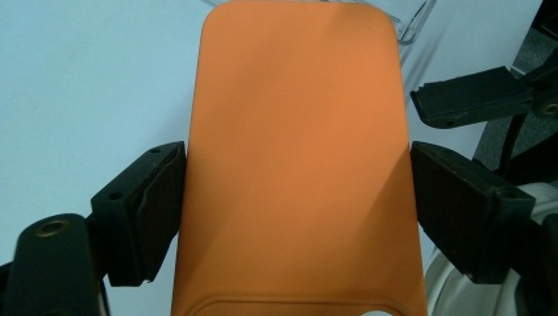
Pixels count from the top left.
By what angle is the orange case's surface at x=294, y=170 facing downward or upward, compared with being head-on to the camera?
14° up.
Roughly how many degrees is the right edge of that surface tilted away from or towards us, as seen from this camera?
4° away.
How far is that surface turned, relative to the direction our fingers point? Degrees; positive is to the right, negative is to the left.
1
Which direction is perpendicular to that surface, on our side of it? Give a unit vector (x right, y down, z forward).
(0.02, -0.28, -0.96)
